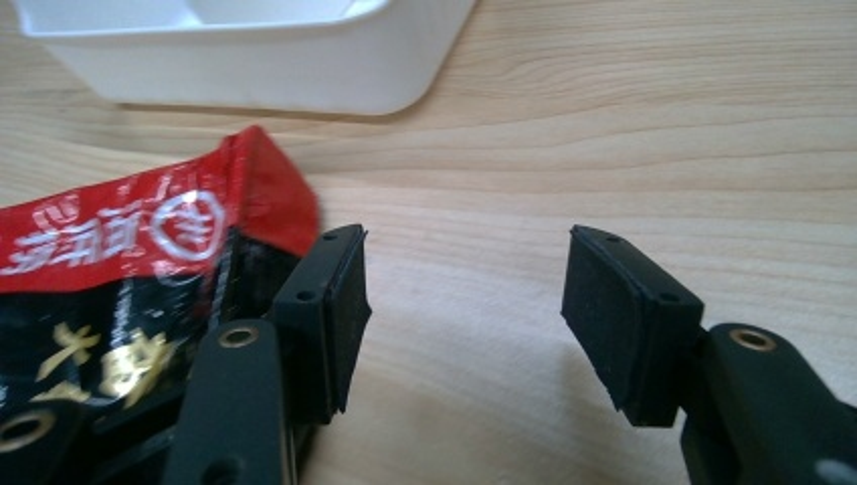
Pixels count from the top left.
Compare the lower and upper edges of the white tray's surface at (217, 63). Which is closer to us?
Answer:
Upper
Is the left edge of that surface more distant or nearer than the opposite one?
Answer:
More distant
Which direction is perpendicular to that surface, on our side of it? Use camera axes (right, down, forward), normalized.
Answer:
(-0.33, 0.88, -0.35)
